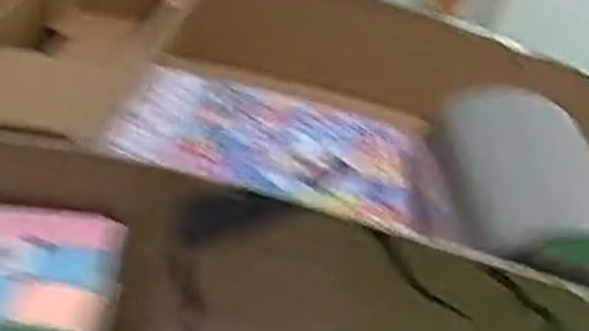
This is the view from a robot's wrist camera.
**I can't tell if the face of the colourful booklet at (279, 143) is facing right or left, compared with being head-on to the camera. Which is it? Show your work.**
Normal (right, down, forward): x=0.30, y=-0.86, z=-0.41
Result: Right

